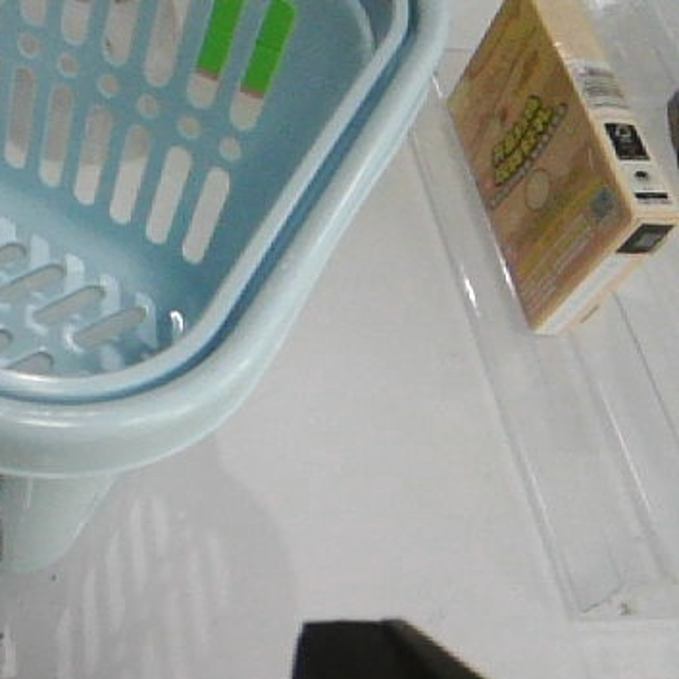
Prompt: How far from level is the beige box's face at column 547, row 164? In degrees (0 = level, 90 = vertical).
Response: 90°

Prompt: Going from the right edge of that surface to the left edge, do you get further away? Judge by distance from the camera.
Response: yep

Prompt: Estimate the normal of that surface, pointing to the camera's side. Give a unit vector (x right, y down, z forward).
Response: [-0.91, -0.01, -0.40]

